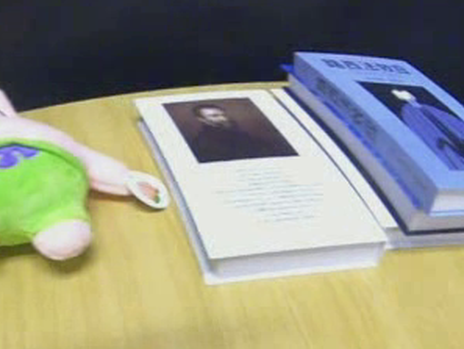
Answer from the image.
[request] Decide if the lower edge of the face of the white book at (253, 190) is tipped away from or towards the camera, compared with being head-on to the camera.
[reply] Towards.
